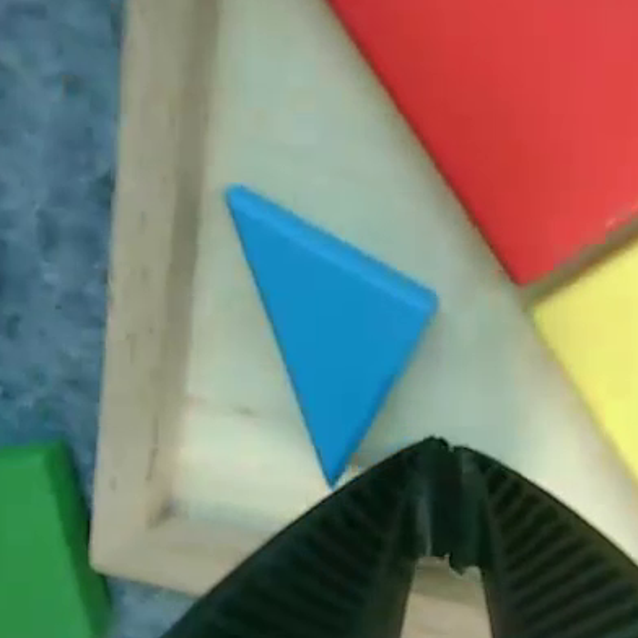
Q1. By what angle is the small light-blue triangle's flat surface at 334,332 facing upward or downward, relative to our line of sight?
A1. 13° downward.

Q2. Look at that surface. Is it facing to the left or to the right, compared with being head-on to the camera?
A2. To the left.

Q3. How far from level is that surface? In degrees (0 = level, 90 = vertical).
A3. 1°.

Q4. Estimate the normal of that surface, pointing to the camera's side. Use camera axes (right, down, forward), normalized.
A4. (-0.30, 0.21, -0.93)

